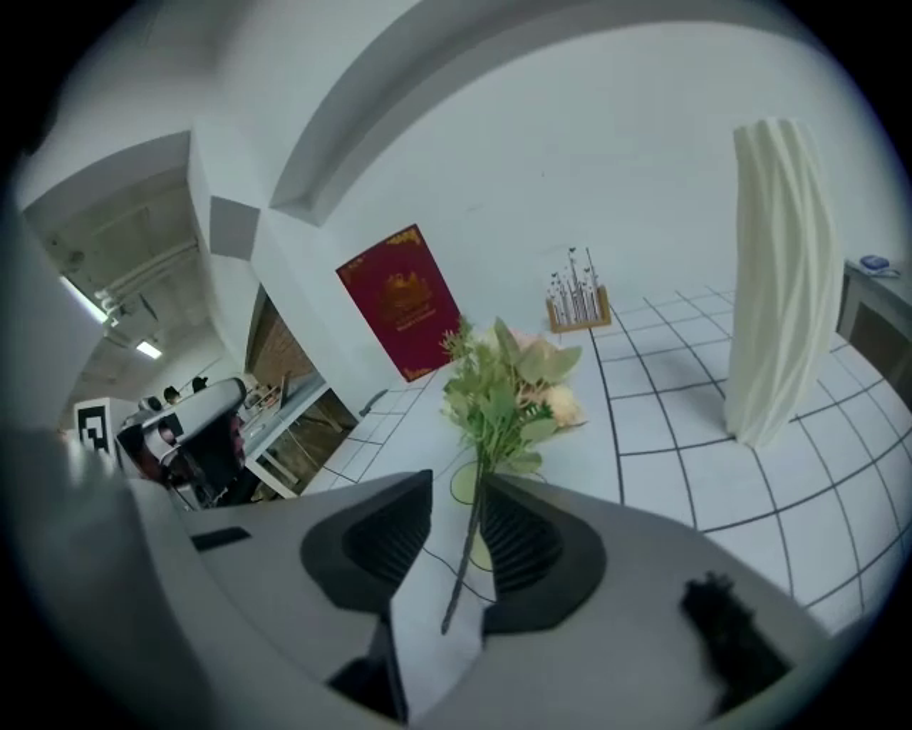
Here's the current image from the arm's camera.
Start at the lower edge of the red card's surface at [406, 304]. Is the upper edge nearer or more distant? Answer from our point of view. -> Nearer
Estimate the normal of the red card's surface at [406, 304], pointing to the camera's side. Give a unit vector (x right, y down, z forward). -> x=0.12, y=0.42, z=-0.90
